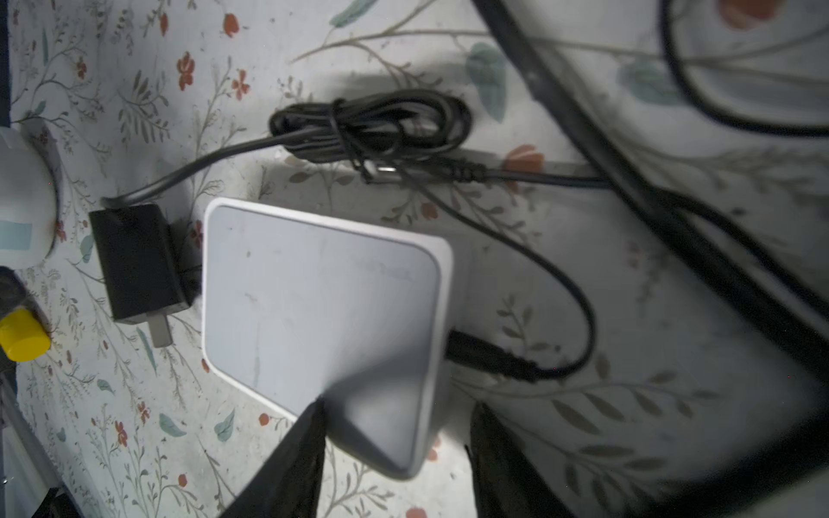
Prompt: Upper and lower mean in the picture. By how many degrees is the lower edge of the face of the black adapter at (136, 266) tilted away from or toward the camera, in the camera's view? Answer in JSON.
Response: {"direction": "toward", "degrees": 5}

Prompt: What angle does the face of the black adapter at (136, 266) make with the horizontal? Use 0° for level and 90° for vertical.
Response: 50°

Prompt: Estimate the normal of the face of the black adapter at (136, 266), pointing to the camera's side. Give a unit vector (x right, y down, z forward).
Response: (0.42, -0.09, -0.90)

